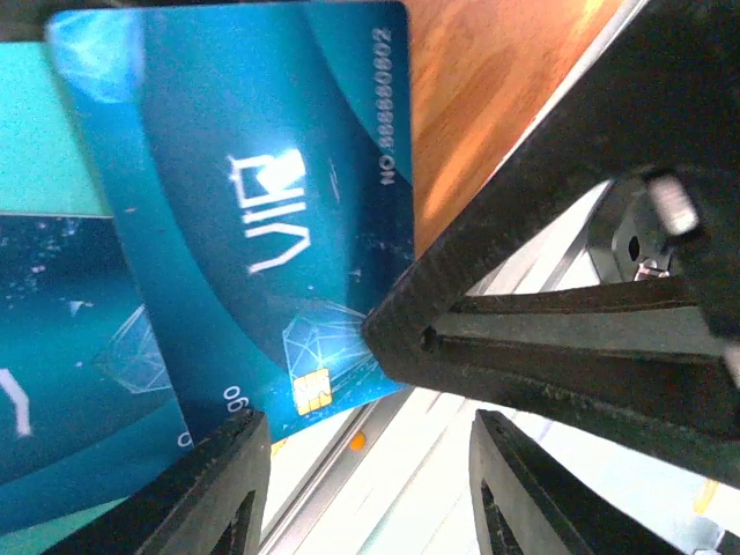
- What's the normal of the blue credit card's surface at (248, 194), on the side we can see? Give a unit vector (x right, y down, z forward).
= (0.57, 0.29, -0.77)
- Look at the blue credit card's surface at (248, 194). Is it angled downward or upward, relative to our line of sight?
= downward
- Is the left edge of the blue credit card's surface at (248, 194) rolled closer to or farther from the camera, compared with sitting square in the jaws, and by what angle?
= closer to the camera by 35°
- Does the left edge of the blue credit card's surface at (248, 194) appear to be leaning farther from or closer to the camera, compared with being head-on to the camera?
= closer to the camera
